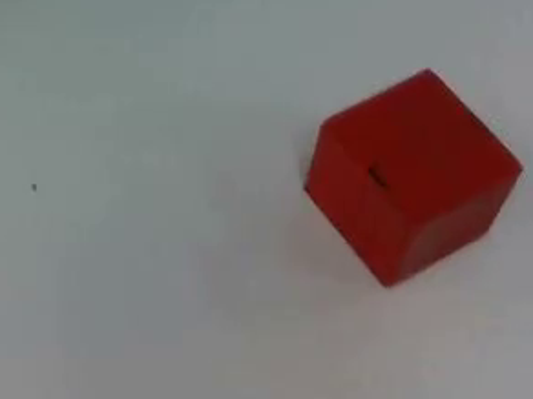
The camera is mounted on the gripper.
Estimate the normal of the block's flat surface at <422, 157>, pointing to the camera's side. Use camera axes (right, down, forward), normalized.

[0.11, -0.50, -0.86]

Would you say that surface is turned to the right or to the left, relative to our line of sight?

Right

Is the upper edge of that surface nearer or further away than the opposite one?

Further away

